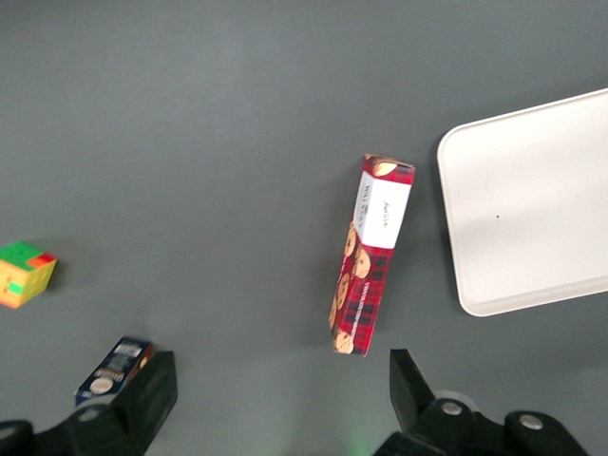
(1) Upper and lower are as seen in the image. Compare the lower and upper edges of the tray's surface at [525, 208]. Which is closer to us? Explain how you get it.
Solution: Normal (right, down, forward): [-0.02, 0.28, -0.96]
Result: Upper
